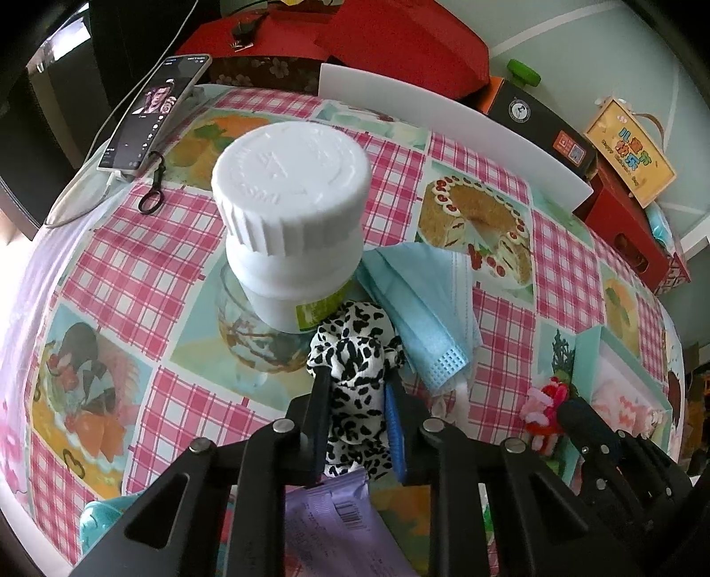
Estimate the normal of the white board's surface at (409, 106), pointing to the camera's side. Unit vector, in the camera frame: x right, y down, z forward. [-0.31, 0.74, -0.59]
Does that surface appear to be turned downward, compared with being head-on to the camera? Yes
